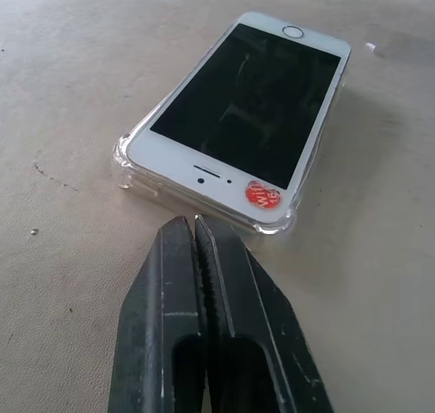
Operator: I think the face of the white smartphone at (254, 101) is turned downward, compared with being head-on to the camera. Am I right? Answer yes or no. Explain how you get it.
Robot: Normal (right, down, forward): x=0.22, y=-0.54, z=-0.82
Result: no
